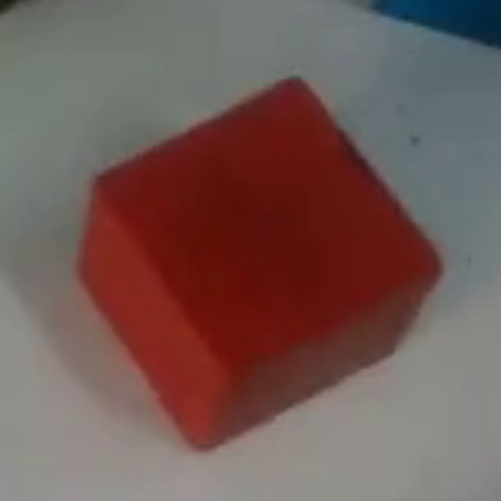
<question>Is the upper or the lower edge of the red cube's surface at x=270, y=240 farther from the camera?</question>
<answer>Upper</answer>
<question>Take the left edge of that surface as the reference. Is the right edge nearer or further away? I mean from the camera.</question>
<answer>Further away</answer>
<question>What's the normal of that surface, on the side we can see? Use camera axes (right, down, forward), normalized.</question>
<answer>(0.13, -0.38, -0.91)</answer>
